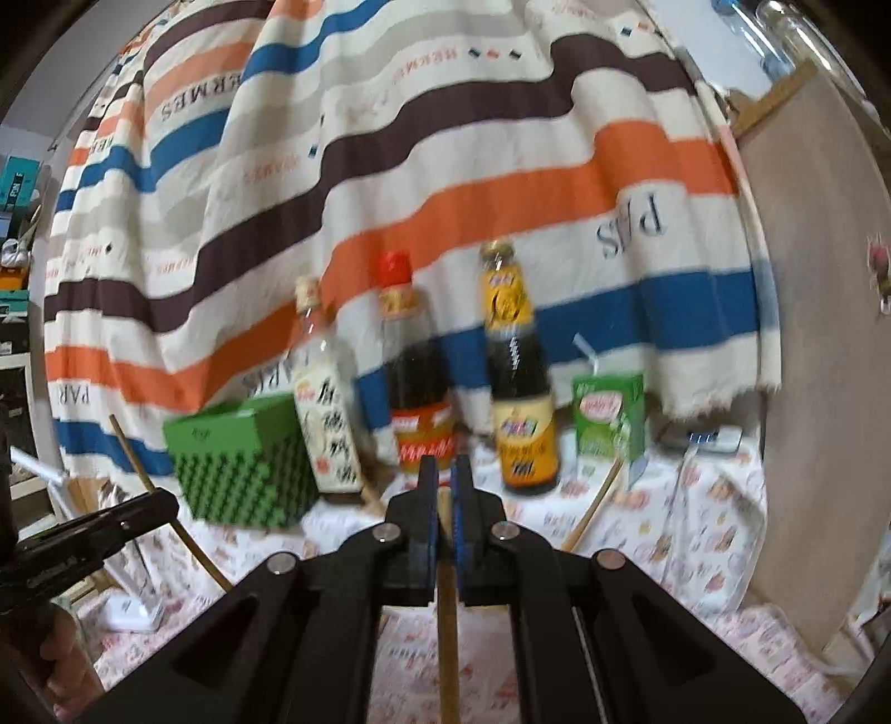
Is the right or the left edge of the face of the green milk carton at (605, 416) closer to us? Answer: Right.
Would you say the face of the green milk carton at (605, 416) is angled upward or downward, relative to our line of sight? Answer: Down.
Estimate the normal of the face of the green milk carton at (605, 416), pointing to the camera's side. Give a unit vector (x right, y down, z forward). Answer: x=-0.78, y=0.16, z=-0.60
